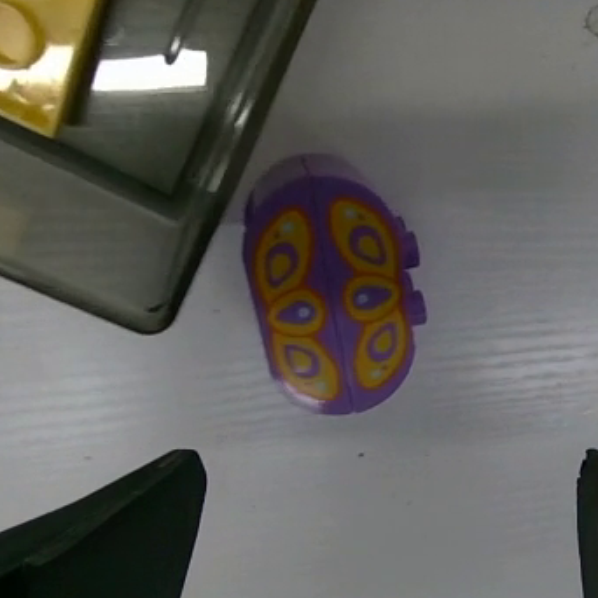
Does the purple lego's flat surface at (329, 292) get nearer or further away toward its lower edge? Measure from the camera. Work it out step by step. Normal (right, down, forward): x=0.04, y=0.33, z=-0.94
Result: further away
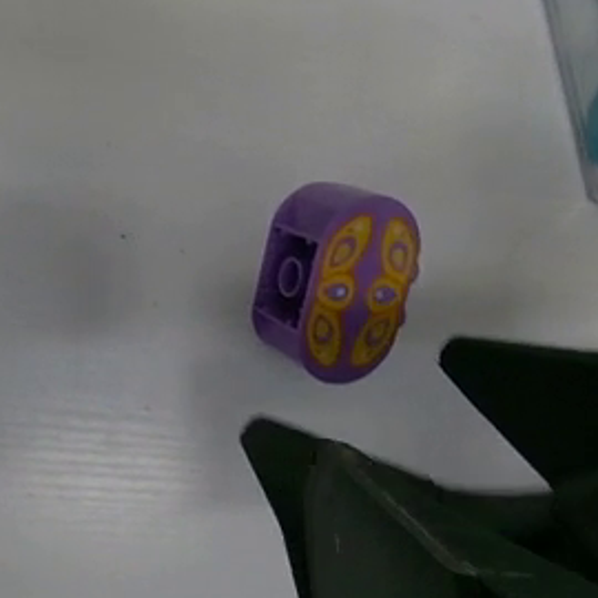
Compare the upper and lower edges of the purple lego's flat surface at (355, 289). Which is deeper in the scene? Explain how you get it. Normal (right, down, forward): x=0.50, y=0.26, z=-0.83
Result: the lower edge
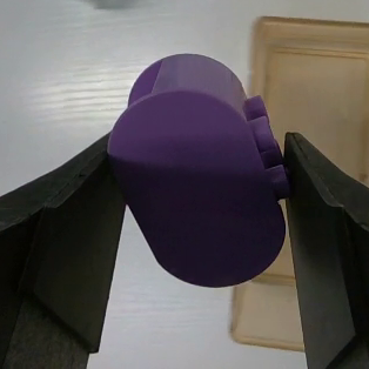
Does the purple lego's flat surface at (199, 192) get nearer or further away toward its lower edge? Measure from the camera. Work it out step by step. Normal (right, down, forward): x=-0.14, y=0.50, z=-0.85
Result: further away
